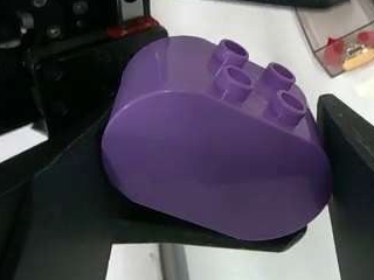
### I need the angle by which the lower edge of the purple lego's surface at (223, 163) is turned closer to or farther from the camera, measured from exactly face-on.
Farther from the camera by 31 degrees

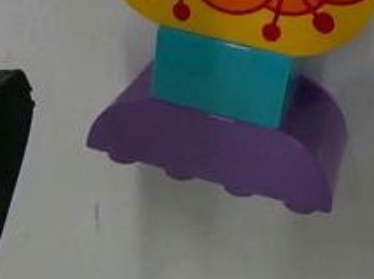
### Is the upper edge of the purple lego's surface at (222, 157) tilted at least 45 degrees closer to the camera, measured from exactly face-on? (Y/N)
N

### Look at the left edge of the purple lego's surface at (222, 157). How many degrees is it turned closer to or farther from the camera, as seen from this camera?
Farther from the camera by 19 degrees

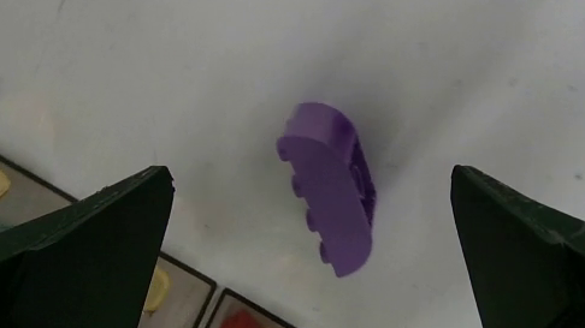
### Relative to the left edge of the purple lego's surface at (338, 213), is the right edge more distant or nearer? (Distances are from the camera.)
Nearer

